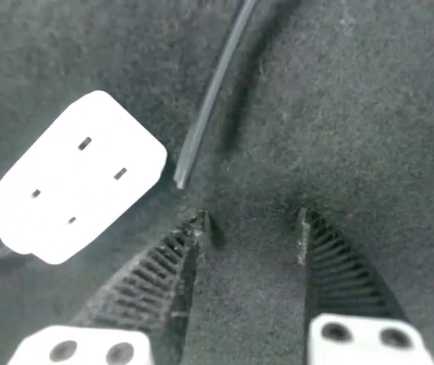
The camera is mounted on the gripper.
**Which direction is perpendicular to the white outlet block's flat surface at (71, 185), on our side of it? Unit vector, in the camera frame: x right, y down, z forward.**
x=-0.02, y=0.28, z=-0.96

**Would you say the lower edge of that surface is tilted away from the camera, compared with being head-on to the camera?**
yes

